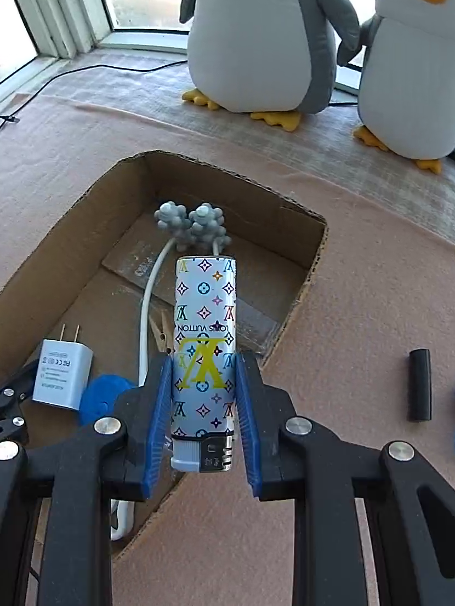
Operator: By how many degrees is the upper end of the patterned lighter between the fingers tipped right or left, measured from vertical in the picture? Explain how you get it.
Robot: Ends: upper (208,256); lower (199,472)
Result: 2° right
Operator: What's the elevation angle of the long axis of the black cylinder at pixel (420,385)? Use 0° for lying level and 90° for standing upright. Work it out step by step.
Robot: Ends: upper (419,348); lower (419,421)
Axis, lower to upper (right, down, forward): [0.11, -0.92, 0.37]
Up: [-0.06, -0.40, -0.91]
Result: 1°
